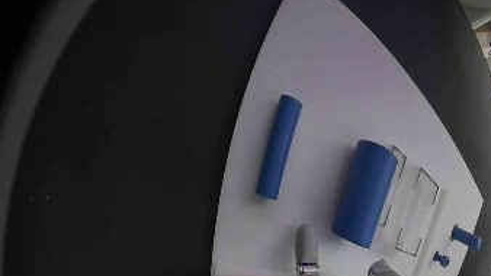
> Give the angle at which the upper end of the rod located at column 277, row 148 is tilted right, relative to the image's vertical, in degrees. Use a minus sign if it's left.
16
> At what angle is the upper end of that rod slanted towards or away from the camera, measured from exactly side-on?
6 deg away from the camera
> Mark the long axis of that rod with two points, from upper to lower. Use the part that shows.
column 293, row 97 and column 264, row 199
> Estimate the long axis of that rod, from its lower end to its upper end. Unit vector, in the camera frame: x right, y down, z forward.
x=0.30, y=-0.95, z=0.10
